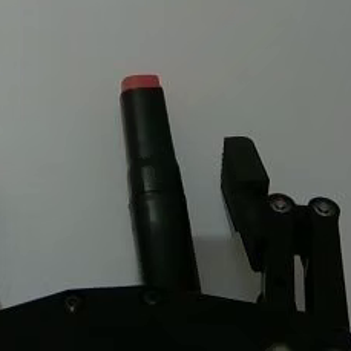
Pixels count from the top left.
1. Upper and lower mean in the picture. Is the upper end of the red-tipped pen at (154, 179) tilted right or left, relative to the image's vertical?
Left.
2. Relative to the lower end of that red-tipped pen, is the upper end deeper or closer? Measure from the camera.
Deeper.
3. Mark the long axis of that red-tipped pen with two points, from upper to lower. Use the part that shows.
(139, 75) and (171, 295)
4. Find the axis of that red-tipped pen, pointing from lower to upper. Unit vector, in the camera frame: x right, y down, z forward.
(-0.14, -0.93, 0.33)
